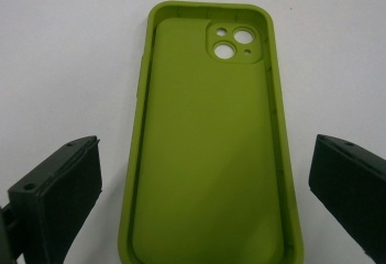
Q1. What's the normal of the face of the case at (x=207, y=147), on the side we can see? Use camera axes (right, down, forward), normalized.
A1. [0.07, -0.38, -0.92]

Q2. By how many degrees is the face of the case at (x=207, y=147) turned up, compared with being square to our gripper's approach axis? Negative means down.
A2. 40

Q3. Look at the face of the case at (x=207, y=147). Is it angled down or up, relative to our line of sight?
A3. Up

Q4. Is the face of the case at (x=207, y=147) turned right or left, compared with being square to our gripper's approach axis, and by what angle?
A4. Right by 1°

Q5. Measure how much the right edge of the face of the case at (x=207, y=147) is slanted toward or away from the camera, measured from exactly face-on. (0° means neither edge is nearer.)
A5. Away by 7°

